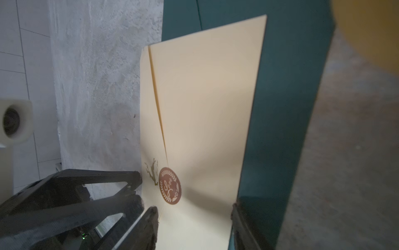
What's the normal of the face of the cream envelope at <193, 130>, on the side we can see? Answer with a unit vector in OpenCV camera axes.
[-0.56, 0.08, -0.83]

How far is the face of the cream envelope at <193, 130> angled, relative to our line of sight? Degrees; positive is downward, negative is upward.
8

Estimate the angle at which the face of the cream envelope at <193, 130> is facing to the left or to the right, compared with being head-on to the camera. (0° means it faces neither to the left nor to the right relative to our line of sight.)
to the left by 37°

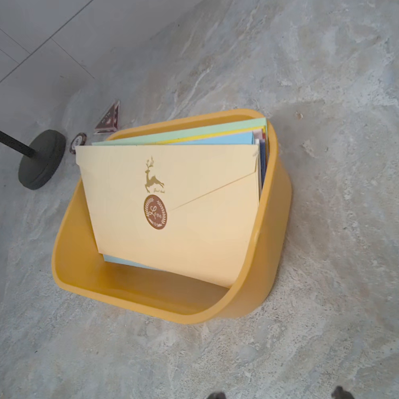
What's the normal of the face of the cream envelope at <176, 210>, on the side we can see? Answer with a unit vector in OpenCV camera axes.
[-0.64, 0.09, -0.76]

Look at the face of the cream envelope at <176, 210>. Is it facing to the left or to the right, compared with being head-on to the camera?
to the left

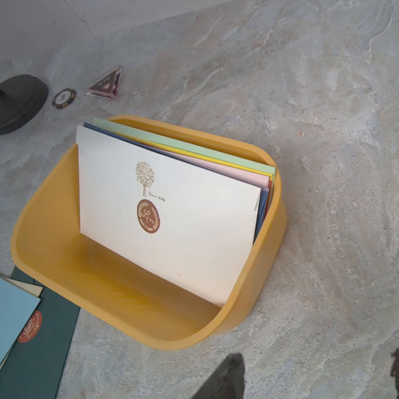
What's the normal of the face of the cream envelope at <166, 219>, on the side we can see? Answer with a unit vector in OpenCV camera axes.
[-0.66, 0.11, -0.74]

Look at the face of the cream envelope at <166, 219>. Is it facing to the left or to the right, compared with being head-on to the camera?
to the left

